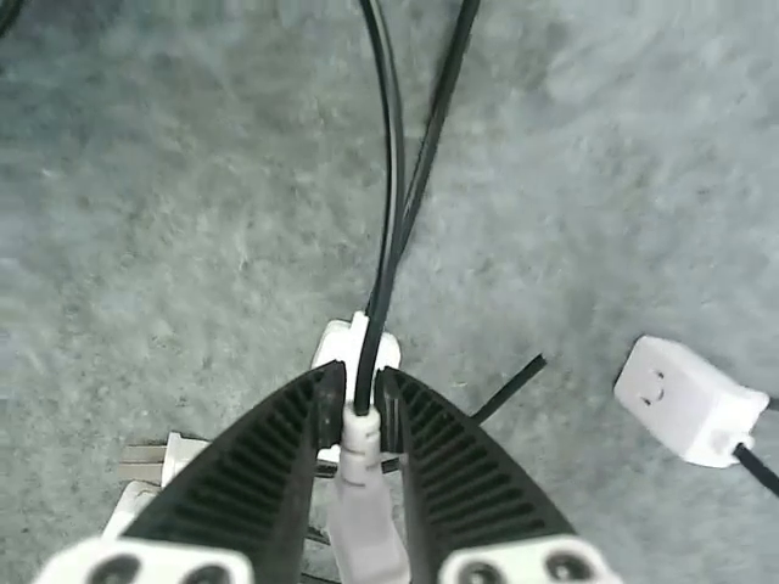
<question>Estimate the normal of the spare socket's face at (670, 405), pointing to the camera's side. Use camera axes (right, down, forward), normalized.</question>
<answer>x=-0.94, y=-0.24, z=-0.25</answer>
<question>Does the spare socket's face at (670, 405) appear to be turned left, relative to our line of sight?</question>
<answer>yes</answer>
